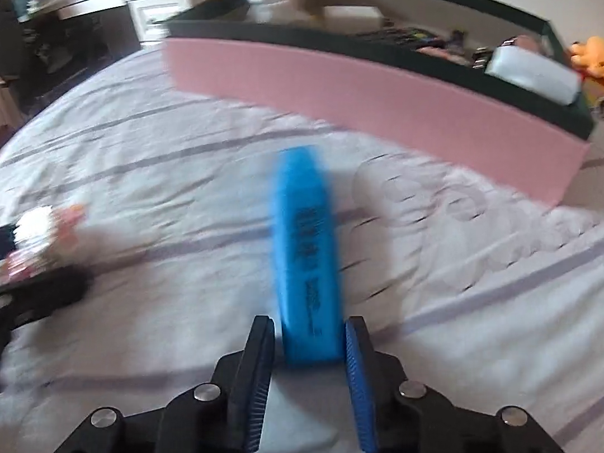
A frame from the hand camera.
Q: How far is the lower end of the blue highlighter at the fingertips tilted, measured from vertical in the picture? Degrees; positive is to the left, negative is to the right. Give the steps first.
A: Ends: lower 316,367; upper 297,146
Result: -5
